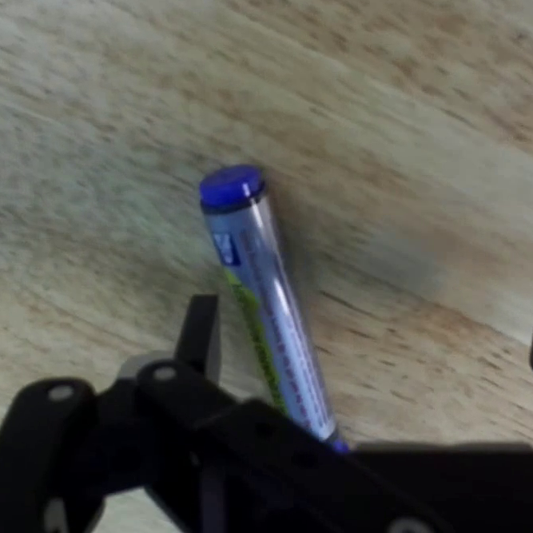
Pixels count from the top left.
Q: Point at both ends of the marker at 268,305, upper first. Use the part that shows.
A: 221,169 and 318,448
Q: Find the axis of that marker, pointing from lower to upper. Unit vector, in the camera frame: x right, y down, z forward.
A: [-0.29, -0.85, -0.43]
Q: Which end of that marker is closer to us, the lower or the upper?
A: Upper
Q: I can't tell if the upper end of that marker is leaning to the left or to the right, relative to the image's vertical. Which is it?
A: Left
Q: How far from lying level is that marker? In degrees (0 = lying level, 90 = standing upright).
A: 1 deg
